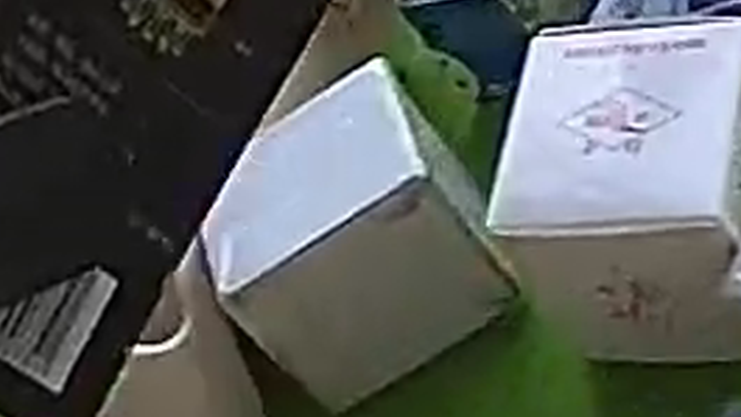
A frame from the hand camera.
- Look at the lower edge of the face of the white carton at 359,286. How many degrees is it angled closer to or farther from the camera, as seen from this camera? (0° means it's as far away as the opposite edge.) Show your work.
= Normal (right, down, forward): x=0.24, y=0.61, z=-0.76
Result: farther by 41°
